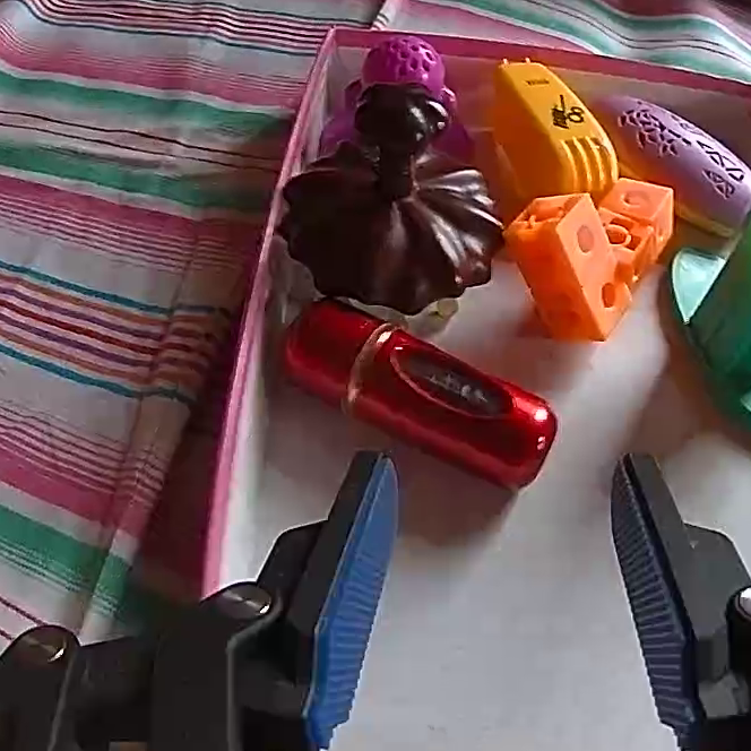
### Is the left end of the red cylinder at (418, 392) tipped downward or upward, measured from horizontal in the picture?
Up

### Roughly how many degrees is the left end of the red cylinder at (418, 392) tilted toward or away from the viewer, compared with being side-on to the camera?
5° away

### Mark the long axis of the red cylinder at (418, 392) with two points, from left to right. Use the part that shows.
(292, 324) and (546, 456)

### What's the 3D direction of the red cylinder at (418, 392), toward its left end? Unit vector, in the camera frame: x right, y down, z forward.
[-0.88, -0.46, 0.15]

